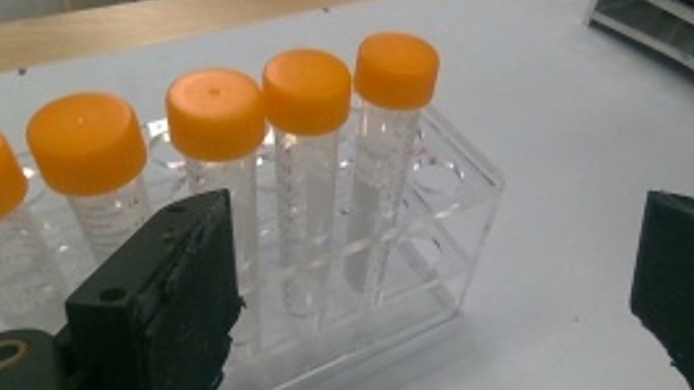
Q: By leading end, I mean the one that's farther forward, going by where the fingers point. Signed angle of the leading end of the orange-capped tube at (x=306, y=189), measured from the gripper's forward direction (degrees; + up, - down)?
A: -62
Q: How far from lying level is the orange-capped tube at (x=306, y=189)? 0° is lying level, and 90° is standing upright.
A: 90°
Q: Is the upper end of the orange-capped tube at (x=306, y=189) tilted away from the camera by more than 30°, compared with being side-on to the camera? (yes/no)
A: no
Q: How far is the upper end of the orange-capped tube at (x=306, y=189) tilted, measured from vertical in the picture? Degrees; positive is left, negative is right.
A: -1
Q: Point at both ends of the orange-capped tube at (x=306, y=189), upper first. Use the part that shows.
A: (x=308, y=51) and (x=305, y=323)
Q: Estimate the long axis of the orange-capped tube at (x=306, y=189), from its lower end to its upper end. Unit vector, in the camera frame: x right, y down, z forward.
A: x=0.06, y=-0.72, z=-0.69
